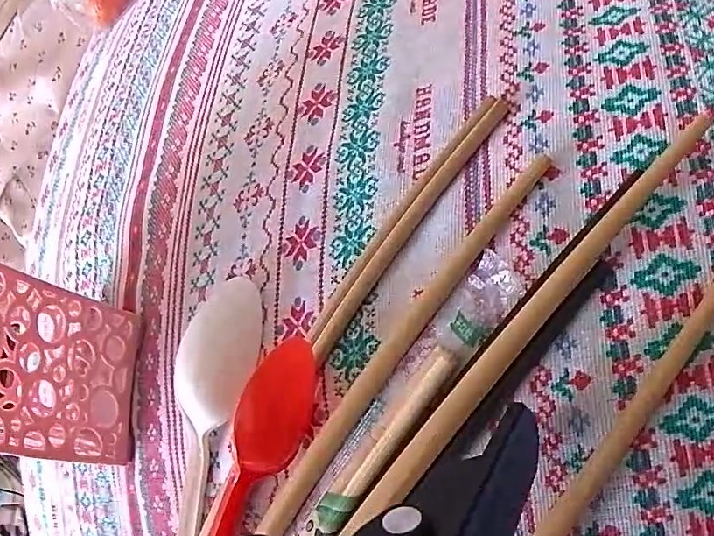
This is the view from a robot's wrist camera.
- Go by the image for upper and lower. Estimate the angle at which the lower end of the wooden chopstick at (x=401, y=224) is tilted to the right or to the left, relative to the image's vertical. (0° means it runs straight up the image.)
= to the left by 37 deg
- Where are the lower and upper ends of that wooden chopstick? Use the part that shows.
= (x=310, y=356) and (x=504, y=100)
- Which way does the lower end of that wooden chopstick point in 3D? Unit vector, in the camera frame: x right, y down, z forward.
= x=-0.59, y=0.79, z=0.19
